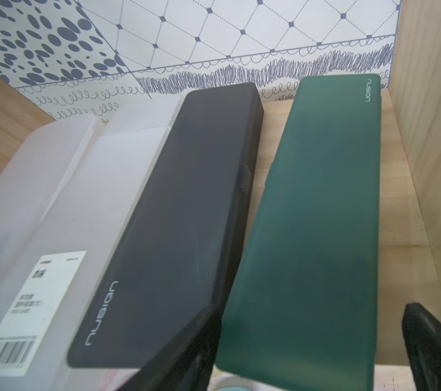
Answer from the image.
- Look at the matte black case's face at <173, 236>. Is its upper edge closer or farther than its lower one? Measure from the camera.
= Farther
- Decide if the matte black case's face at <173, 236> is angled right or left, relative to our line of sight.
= Left
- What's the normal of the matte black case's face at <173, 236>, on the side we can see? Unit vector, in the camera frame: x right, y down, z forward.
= (-0.44, -0.53, -0.72)
